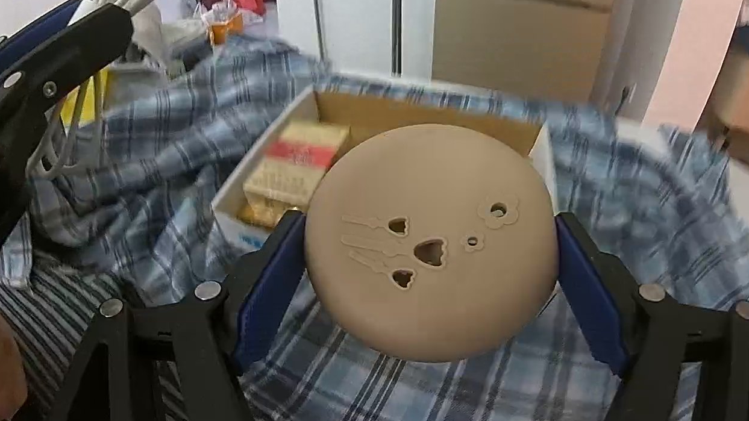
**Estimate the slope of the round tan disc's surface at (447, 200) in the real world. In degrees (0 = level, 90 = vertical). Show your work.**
Normal (right, down, forward): (-0.12, -0.44, -0.89)
Up: (-0.03, -0.65, -0.76)
Result: 15 degrees.

